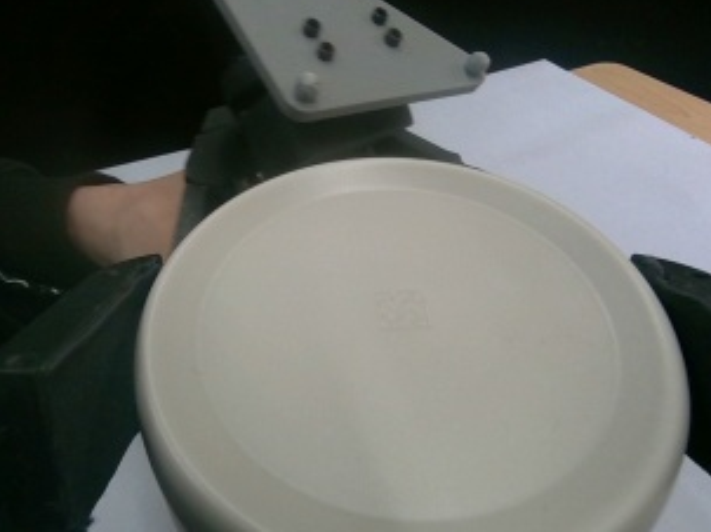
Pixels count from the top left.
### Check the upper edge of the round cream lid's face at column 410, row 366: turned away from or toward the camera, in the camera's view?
away

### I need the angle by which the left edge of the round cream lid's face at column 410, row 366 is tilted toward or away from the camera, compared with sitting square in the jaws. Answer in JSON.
{"direction": "toward", "degrees": 1}

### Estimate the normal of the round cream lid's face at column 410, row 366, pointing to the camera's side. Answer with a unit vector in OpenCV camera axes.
(0.04, -0.64, -0.77)

